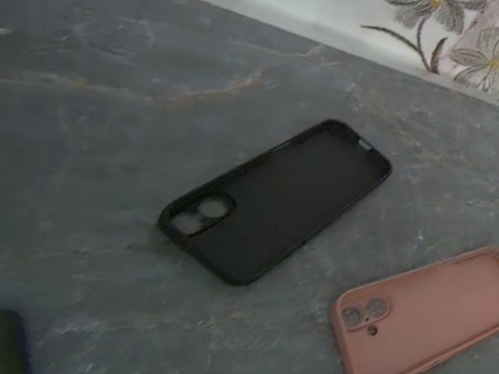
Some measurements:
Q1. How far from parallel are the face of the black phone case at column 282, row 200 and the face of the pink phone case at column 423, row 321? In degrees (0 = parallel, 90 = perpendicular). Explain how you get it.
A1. Normal (right, down, forward): x=0.28, y=-0.56, z=-0.78
Other normal: x=0.29, y=-0.57, z=-0.77
Result: 0 deg

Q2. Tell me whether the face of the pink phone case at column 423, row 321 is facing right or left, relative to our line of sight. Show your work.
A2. Normal (right, down, forward): x=0.29, y=-0.57, z=-0.77
Result: Right

